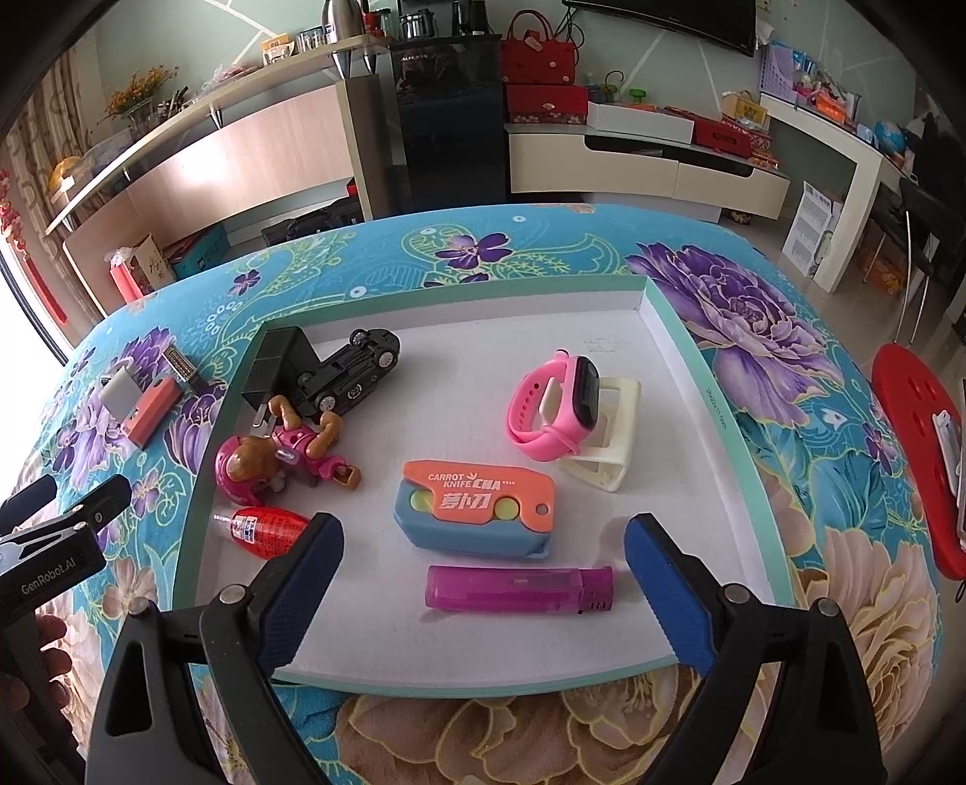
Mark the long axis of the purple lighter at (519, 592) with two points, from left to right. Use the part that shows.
(426, 586) and (613, 590)
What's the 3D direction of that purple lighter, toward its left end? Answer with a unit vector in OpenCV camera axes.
[-0.99, 0.01, 0.12]
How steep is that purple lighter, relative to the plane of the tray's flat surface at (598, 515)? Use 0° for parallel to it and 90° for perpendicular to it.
1 degree
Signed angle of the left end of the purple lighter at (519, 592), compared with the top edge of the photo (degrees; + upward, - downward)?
1
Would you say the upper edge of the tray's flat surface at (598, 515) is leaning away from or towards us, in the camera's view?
Away from us
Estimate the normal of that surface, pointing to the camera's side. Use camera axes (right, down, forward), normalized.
[-0.07, -0.63, -0.77]
